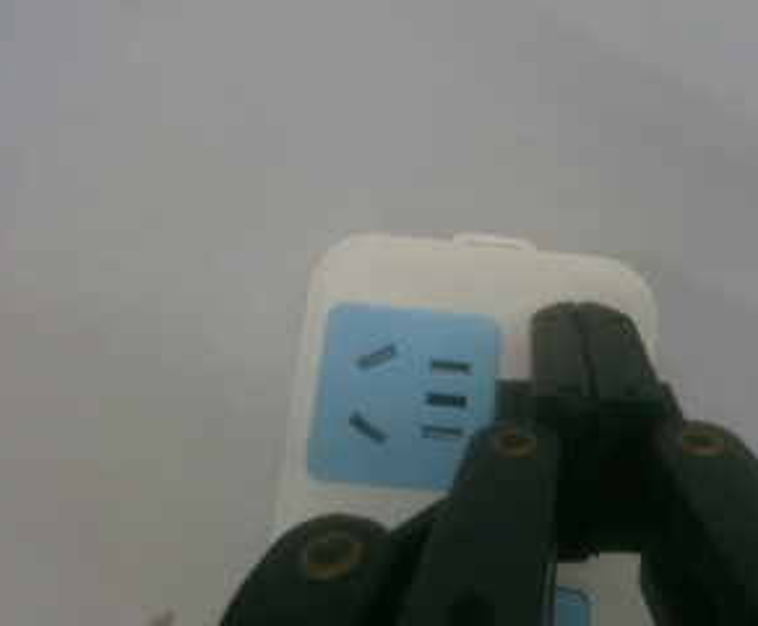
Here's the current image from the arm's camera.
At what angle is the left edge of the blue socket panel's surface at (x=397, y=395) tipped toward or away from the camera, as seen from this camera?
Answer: away by 10°
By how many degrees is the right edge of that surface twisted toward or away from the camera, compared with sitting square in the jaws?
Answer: away by 3°
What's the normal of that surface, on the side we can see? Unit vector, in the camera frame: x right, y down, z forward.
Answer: x=-0.20, y=-0.16, z=-0.97
